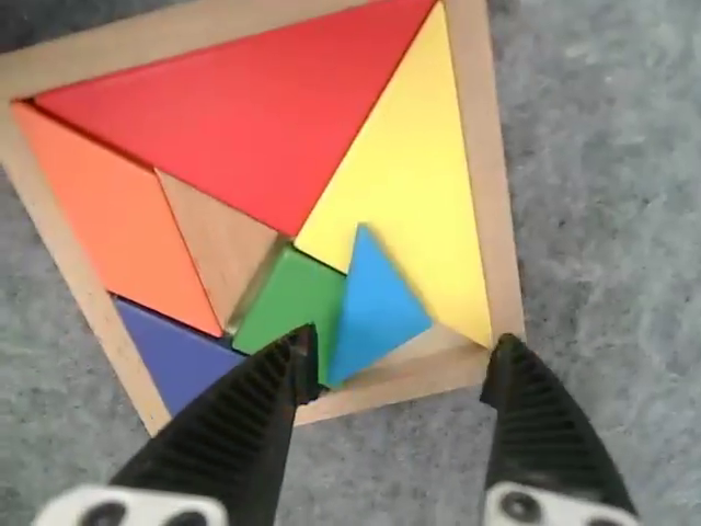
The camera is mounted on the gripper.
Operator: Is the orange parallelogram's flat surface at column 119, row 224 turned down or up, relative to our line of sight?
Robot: Down
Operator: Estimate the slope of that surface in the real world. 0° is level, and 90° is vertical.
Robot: 1 degree
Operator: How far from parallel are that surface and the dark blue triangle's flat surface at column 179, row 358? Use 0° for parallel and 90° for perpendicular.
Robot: 0 degrees
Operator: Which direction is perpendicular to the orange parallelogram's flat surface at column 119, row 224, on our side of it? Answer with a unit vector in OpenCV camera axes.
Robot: x=0.09, y=0.41, z=-0.91
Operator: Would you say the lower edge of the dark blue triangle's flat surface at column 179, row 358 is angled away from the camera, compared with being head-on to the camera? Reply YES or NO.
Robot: YES
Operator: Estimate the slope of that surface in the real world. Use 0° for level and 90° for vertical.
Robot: 1 degree
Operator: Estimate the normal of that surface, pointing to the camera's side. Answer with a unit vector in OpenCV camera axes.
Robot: x=0.09, y=0.41, z=-0.91
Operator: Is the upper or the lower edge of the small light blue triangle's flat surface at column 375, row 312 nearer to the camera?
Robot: The upper edge
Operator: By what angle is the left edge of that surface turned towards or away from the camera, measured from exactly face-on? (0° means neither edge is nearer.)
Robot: Towards the camera by 8 degrees
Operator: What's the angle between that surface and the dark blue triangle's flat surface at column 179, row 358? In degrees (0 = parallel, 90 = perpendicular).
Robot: 1 degree
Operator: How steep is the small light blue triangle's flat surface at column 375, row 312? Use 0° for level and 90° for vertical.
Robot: 2 degrees
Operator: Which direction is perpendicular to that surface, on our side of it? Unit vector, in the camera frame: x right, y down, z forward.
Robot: x=0.07, y=0.40, z=-0.91
